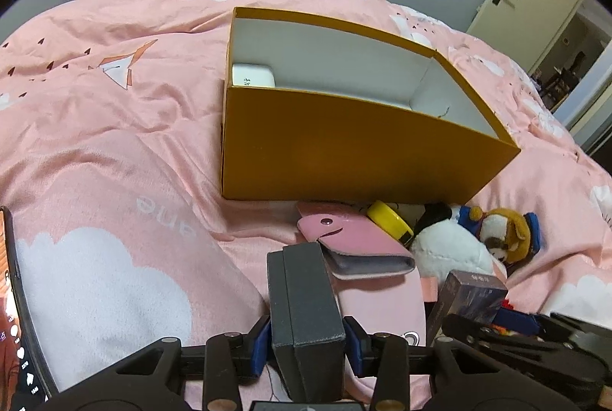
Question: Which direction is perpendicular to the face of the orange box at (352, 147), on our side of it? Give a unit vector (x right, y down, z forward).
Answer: [0.16, 0.81, -0.57]

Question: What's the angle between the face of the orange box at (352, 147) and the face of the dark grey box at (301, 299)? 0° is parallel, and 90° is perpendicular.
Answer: 61 degrees.

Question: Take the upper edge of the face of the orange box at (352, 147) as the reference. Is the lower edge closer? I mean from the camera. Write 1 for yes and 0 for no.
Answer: 0

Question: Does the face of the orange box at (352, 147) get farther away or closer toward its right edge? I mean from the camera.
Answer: Farther away.

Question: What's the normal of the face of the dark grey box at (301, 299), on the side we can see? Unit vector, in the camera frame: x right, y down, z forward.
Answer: [-0.11, -0.89, -0.45]

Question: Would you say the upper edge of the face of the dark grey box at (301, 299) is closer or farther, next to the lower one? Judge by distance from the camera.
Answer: Farther.

